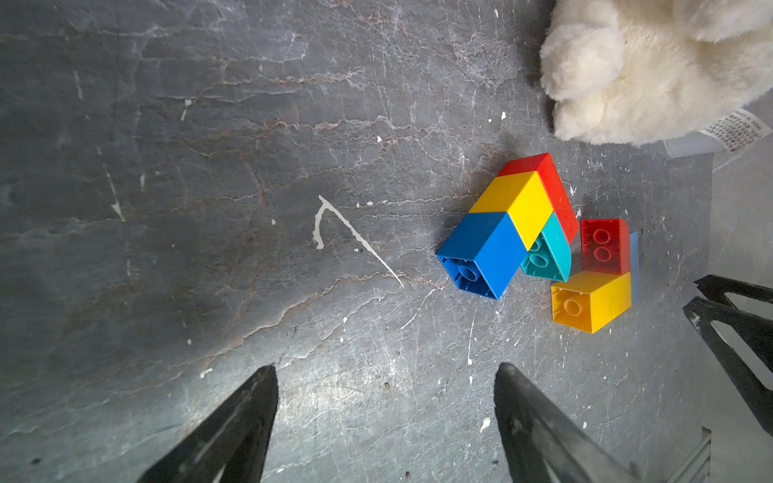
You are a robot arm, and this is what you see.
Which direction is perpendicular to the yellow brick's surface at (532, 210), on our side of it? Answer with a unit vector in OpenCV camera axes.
[0.48, 0.03, -0.88]
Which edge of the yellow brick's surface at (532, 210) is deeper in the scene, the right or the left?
Right
